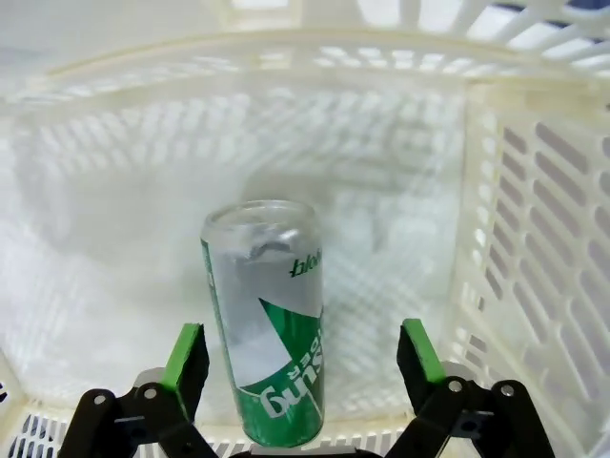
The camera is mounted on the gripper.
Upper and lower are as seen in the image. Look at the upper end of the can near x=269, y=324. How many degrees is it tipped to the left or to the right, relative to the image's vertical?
6° to the left

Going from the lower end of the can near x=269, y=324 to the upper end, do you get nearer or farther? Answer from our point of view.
nearer

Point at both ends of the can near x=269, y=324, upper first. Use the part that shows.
x=259, y=200 and x=283, y=447

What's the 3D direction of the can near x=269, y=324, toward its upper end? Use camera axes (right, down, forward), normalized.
x=-0.04, y=-0.96, z=-0.29

